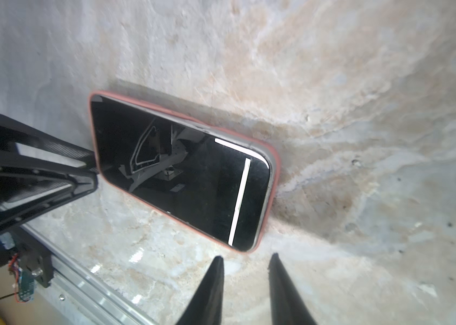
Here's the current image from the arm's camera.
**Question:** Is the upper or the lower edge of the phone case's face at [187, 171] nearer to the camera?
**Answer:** Upper.

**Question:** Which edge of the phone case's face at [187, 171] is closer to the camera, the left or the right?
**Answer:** Right.

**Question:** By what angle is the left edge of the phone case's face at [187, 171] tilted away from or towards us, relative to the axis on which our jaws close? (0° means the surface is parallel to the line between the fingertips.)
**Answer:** 23° away.

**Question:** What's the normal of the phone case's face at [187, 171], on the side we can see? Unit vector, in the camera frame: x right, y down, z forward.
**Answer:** (-0.46, 0.29, -0.84)

